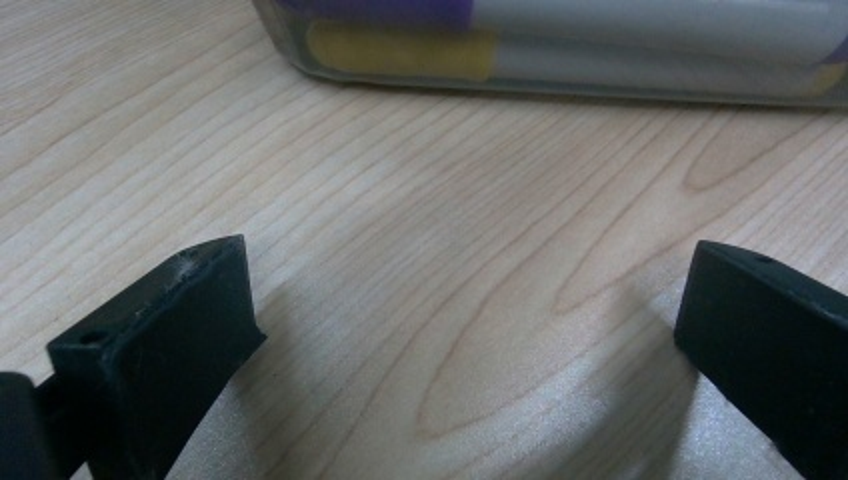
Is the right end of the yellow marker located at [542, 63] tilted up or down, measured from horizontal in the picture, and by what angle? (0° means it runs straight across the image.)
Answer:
4 degrees down
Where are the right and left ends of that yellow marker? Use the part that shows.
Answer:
[840, 82] and [309, 48]
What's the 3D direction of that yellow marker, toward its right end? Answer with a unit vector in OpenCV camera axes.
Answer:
x=1.00, y=0.06, z=0.00
